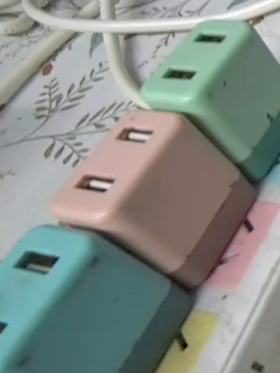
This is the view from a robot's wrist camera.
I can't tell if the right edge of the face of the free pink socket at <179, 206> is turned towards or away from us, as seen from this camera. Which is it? Away from us
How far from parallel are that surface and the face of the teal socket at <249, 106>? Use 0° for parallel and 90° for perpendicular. 2 degrees
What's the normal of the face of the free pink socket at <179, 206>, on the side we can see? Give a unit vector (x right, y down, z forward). x=0.61, y=0.15, z=-0.78
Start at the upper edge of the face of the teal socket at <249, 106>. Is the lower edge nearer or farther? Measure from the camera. Farther
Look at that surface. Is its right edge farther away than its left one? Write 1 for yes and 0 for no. 1
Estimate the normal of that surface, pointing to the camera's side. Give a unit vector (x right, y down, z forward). x=0.63, y=0.16, z=-0.76
